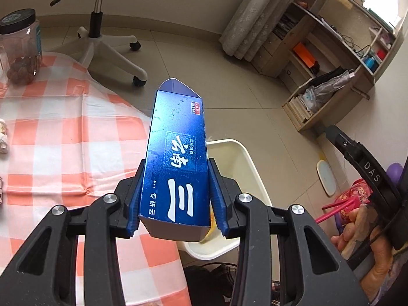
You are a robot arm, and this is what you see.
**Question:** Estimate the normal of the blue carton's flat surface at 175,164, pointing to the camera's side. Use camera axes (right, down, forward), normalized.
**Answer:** (0.32, -0.50, -0.80)

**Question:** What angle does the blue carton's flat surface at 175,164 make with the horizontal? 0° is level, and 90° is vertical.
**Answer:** 8 degrees

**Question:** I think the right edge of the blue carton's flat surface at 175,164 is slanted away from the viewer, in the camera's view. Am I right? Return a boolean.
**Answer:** true

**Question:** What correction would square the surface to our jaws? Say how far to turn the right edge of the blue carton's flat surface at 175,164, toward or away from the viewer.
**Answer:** turn it toward the viewer by 11 degrees

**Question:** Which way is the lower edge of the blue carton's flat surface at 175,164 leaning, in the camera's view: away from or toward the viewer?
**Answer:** toward the viewer

